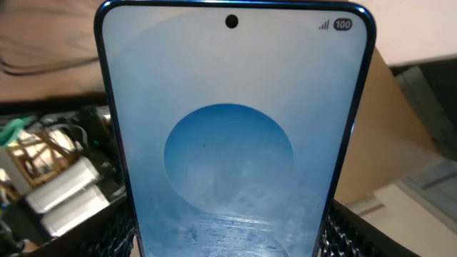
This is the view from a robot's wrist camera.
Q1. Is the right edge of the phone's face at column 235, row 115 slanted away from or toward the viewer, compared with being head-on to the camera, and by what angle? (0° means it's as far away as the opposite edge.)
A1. 2 degrees toward

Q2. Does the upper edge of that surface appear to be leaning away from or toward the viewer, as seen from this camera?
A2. toward

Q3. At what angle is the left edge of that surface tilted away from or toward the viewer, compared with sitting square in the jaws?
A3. 3 degrees away

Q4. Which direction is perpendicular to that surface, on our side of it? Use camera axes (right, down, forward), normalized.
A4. [-0.06, 0.39, -0.92]

